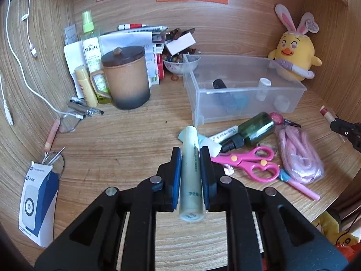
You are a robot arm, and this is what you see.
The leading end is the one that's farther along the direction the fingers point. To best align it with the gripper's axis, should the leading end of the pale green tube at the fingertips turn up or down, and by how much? turn it down by 14°
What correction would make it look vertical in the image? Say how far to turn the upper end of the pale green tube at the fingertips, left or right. turn it right by 1°
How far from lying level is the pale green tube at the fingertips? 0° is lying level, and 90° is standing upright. 13°
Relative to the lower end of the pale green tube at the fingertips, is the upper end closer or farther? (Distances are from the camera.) farther
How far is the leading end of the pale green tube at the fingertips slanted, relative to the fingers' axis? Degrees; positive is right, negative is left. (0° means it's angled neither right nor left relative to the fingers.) 0
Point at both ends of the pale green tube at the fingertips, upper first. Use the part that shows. (x=190, y=126) and (x=191, y=221)
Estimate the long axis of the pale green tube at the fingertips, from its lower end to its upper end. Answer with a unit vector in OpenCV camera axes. [0.05, -0.60, 0.80]
